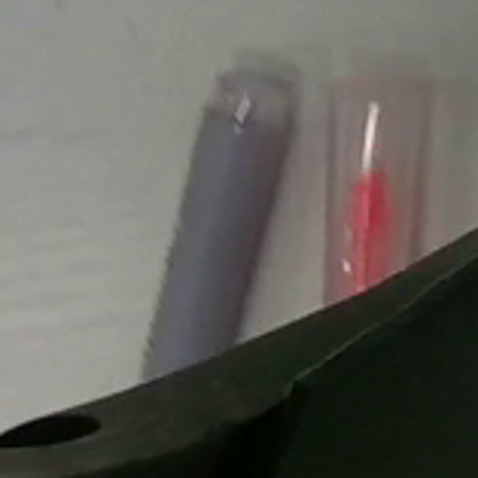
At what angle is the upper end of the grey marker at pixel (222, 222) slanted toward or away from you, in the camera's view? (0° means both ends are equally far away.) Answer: 26 degrees toward
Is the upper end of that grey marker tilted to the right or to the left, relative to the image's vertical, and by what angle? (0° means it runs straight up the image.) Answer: 14 degrees right
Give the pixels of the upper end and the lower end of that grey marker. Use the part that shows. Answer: (261, 68) and (180, 383)
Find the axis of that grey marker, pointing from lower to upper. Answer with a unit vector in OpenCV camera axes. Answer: x=0.19, y=-0.88, z=-0.44
